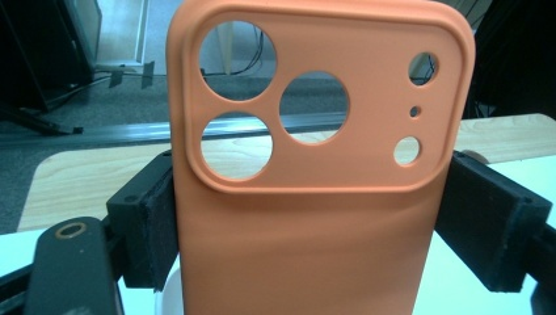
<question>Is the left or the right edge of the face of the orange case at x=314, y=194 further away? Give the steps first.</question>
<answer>Normal (right, down, forward): (0.10, 0.32, -0.94)
Result: Right.</answer>
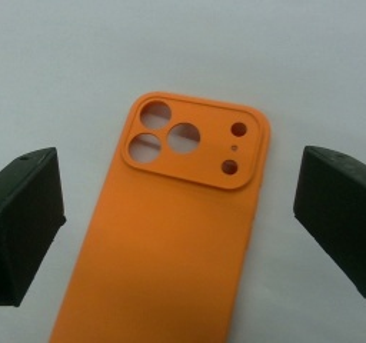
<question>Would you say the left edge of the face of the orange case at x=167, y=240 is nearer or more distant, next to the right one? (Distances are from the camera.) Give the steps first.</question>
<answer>Normal (right, down, forward): (-0.09, -0.30, -0.95)
Result: More distant.</answer>
